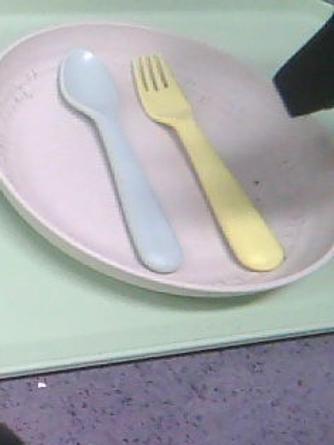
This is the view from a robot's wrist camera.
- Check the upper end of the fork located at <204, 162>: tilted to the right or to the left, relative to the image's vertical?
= left
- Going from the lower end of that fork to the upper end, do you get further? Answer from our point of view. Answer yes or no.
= yes
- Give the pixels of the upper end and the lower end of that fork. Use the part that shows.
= <140, 56> and <270, 270>
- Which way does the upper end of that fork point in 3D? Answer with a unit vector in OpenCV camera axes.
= [-0.37, -0.73, 0.58]
